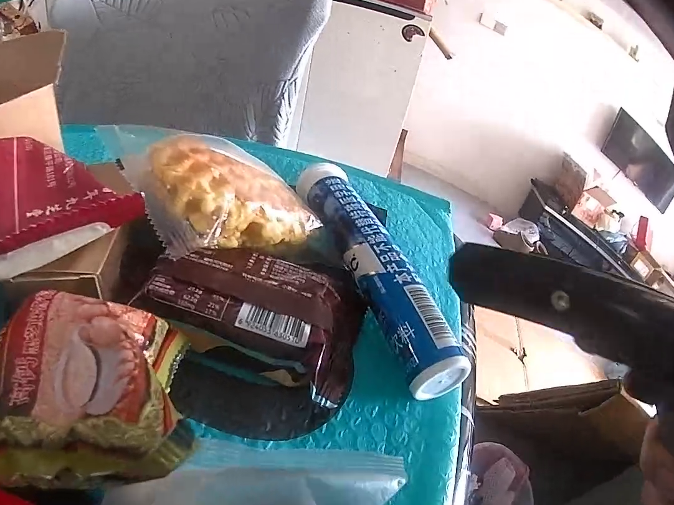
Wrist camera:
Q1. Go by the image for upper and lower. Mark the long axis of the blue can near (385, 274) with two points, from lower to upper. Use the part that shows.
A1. (447, 392) and (309, 166)

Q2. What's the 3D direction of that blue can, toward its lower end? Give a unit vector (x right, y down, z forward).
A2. [0.36, 0.65, -0.67]

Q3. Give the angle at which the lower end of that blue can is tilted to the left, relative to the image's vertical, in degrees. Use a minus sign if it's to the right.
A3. -31

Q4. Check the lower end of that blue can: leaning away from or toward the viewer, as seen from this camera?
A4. toward

